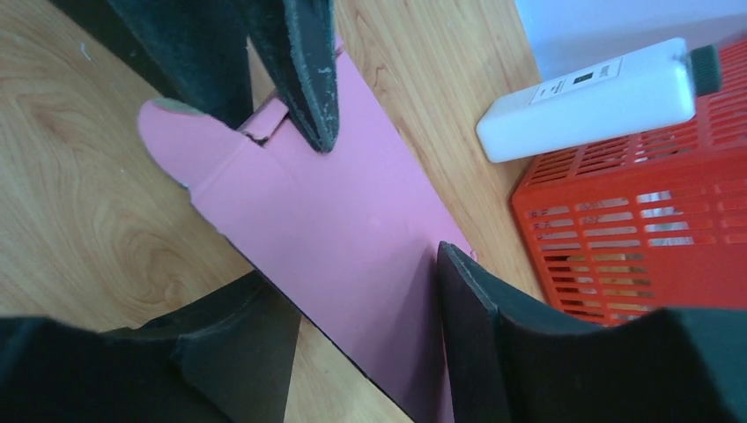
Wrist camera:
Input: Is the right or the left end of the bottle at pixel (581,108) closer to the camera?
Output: right
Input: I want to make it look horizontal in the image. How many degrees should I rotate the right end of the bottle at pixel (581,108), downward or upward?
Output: turn it 17° down
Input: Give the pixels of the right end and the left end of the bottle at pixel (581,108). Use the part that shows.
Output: (720,66) and (479,139)
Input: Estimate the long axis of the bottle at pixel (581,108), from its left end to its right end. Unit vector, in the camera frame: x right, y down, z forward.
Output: [0.73, -0.15, -0.67]
